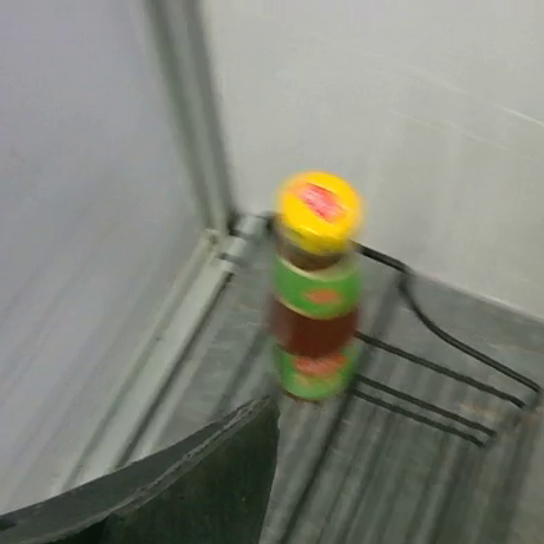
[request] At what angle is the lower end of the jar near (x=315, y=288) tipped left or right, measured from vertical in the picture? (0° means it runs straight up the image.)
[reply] right by 1°
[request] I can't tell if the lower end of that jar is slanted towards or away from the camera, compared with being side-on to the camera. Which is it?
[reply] away
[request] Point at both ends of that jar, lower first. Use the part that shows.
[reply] (x=316, y=400) and (x=314, y=173)
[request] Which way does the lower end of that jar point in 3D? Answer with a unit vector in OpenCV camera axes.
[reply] (0.06, 0.62, 0.78)
